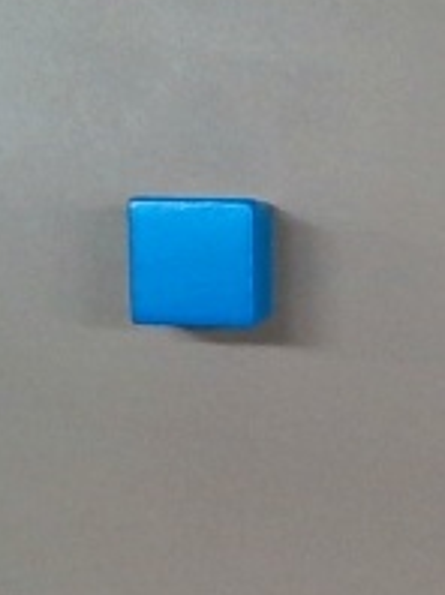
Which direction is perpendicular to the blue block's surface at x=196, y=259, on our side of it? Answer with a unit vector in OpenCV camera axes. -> [-0.14, 0.06, -0.99]
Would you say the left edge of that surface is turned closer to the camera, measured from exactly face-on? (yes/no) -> No.
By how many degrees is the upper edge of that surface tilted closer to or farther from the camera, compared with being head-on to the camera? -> 2° closer.
